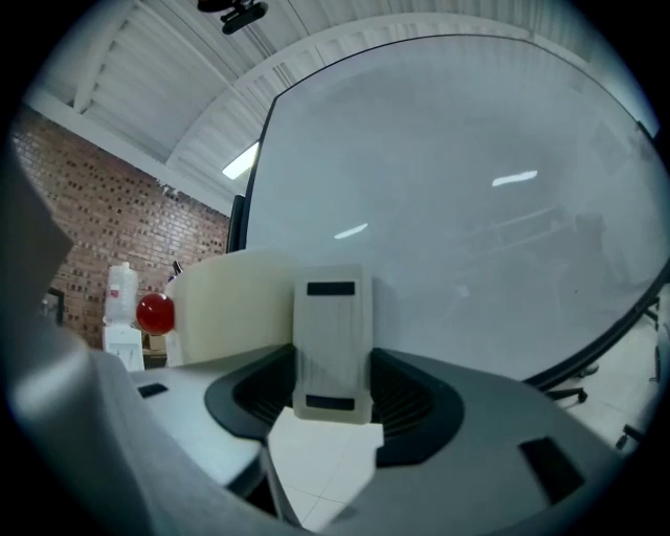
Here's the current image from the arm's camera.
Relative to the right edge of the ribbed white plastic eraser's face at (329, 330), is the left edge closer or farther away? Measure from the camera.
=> Farther away
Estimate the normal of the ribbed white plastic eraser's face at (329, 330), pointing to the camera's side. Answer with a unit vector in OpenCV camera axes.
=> [-0.19, -0.18, -0.96]
